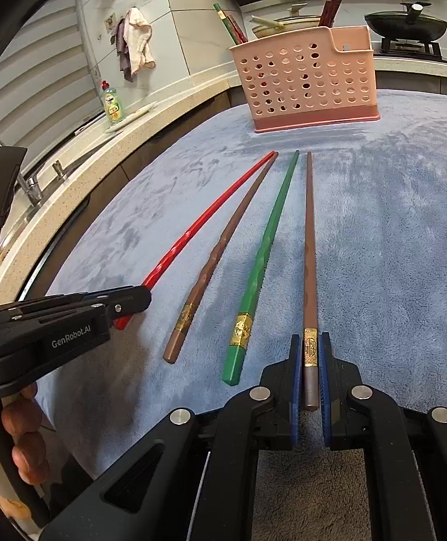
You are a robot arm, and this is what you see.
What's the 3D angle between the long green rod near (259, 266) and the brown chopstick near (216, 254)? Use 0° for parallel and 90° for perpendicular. 5 degrees
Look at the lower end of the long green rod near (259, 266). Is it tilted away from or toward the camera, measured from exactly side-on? toward
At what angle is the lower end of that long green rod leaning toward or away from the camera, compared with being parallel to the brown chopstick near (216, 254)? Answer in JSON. {"direction": "toward", "degrees": 3}
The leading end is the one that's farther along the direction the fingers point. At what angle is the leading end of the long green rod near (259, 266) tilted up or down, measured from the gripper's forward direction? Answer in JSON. {"direction": "up", "degrees": 38}
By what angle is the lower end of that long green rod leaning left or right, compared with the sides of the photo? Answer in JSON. {"direction": "left", "degrees": 16}
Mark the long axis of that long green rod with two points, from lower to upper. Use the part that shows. (229, 384) and (298, 150)
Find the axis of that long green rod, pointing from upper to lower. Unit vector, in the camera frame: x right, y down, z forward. (-0.30, 0.77, -0.56)
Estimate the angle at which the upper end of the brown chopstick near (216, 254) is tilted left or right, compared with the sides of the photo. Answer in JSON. {"direction": "right", "degrees": 28}
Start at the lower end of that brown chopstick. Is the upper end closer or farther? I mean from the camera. farther
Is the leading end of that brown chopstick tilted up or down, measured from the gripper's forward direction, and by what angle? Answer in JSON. {"direction": "up", "degrees": 39}
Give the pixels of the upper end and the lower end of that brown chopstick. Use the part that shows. (277, 152) and (167, 362)
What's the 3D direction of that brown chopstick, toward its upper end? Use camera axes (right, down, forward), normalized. (0.37, -0.77, 0.52)
